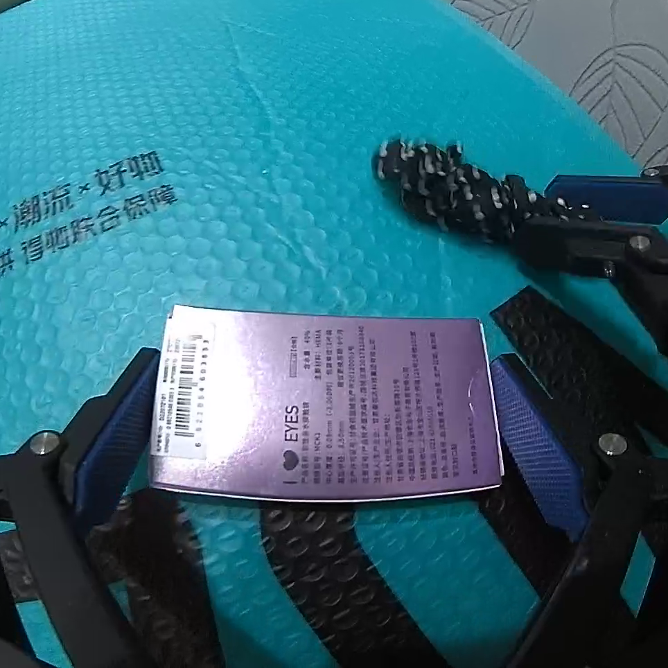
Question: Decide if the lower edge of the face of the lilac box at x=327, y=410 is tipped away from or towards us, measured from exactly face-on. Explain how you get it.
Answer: Normal (right, down, forward): (0.12, -0.35, -0.93)
Result: Towards.

